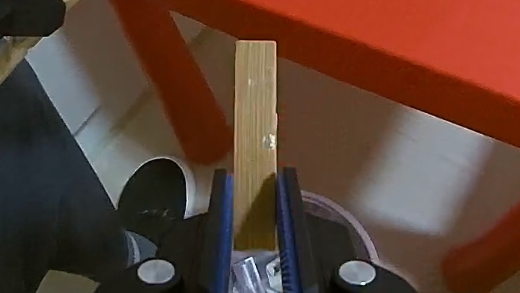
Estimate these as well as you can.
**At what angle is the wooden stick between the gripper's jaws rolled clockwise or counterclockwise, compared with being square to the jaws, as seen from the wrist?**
1° counterclockwise.

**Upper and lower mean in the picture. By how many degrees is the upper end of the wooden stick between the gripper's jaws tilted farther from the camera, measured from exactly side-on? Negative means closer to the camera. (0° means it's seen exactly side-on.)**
8

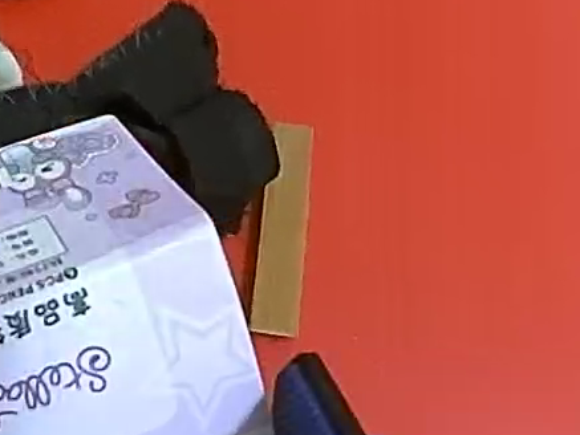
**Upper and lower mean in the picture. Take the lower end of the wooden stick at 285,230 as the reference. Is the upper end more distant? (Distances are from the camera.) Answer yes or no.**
Yes.

